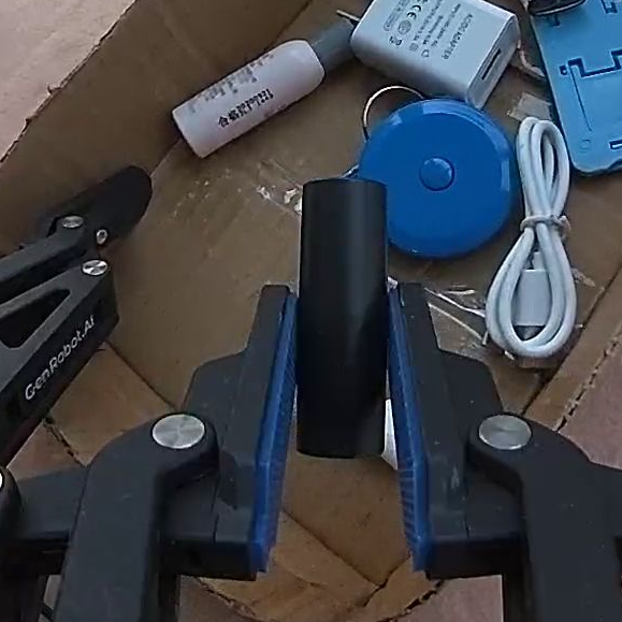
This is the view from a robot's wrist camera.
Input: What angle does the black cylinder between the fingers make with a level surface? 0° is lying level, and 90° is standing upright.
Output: 10 degrees.
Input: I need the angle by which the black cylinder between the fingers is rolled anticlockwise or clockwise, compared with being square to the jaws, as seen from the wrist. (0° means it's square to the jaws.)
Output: 0 degrees.
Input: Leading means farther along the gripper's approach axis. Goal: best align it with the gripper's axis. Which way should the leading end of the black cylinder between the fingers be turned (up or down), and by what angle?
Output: Turn it 58 degrees down.
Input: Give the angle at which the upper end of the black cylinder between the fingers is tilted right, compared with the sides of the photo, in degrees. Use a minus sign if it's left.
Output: 0
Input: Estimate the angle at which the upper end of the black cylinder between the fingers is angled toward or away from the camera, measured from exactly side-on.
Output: 2 degrees away from the camera.
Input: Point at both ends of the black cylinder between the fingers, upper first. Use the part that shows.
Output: (344,178) and (342,458)
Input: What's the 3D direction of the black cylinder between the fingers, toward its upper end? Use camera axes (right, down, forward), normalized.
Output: x=0.02, y=-1.00, z=0.04
